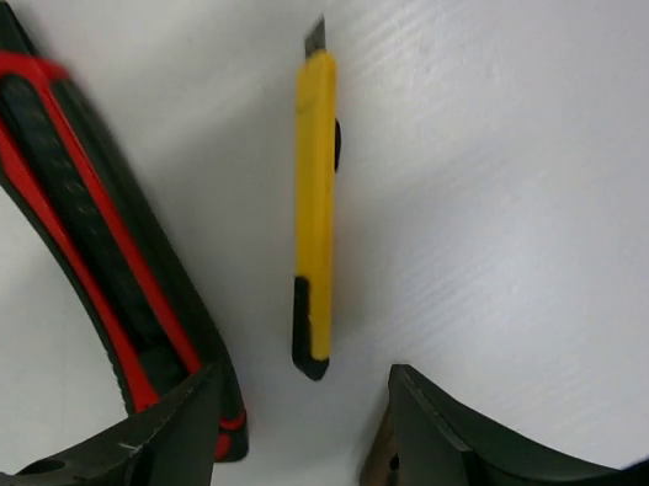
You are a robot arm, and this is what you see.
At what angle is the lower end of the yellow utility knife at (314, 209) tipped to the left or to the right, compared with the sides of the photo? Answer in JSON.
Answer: {"direction": "left", "degrees": 1}
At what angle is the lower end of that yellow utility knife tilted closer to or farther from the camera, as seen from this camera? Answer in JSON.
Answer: {"direction": "farther", "degrees": 14}
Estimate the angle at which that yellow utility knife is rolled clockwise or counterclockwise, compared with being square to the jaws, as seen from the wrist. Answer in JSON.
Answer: {"direction": "CW", "degrees": 2}
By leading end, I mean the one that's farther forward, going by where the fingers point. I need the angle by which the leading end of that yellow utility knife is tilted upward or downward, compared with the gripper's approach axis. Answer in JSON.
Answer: {"direction": "up", "degrees": 65}
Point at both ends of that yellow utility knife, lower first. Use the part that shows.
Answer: (311, 379) and (318, 18)
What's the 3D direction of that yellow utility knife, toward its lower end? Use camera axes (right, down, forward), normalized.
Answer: x=-0.03, y=0.96, z=0.28
